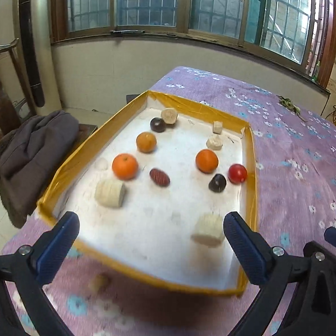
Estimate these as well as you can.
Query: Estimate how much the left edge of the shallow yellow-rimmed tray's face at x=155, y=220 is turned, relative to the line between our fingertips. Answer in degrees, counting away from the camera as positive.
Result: -4
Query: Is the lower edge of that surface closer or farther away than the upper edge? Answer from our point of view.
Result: closer
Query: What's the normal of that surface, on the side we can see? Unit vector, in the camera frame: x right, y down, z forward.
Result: [0.16, -0.67, -0.73]
